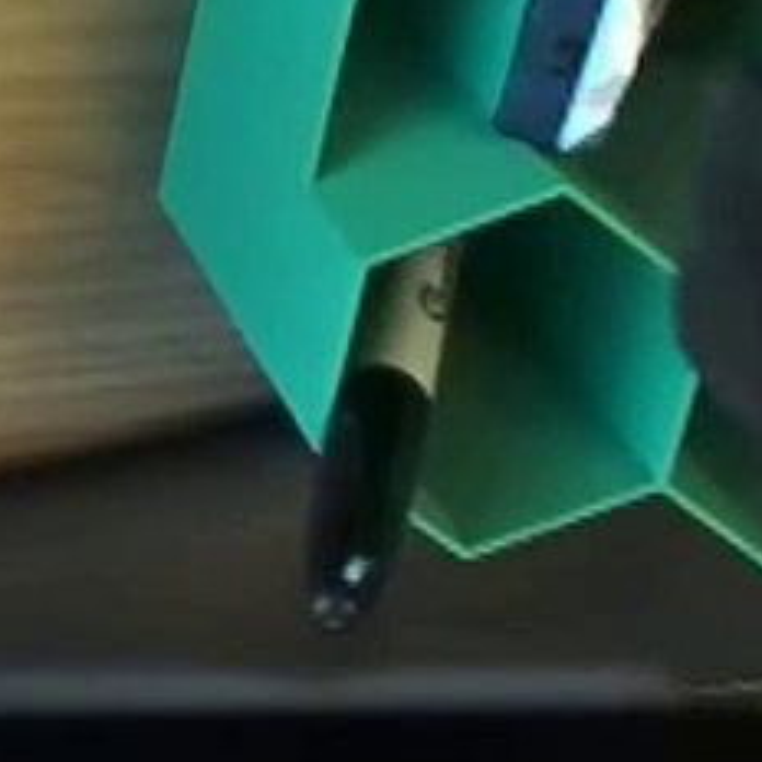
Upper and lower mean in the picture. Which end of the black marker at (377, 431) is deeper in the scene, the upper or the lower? Upper.
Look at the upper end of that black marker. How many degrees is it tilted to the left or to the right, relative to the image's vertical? 13° right.
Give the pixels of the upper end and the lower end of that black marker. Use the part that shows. (421, 236) and (332, 631)
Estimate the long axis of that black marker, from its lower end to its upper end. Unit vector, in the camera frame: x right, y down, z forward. x=0.17, y=-0.68, z=0.71
